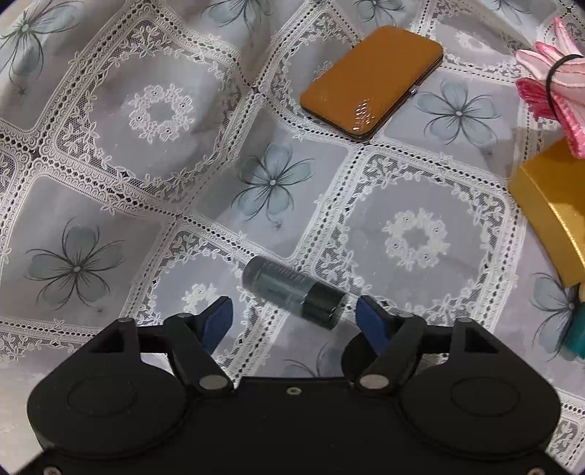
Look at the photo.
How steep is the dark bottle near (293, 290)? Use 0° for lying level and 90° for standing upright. 1 degree.
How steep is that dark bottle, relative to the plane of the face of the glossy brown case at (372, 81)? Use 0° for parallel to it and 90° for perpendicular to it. 8 degrees.
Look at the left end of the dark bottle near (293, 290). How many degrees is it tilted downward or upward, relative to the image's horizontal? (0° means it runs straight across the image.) 24 degrees upward.
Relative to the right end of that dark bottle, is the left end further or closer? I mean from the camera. Further.
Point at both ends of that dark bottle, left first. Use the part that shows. (244, 268) and (342, 311)
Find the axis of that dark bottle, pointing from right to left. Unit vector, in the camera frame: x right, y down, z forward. [-0.82, -0.27, 0.50]
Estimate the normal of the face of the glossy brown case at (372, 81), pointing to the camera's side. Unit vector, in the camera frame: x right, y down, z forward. [-0.33, -0.19, -0.93]
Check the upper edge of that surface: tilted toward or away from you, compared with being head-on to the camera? Away from me.
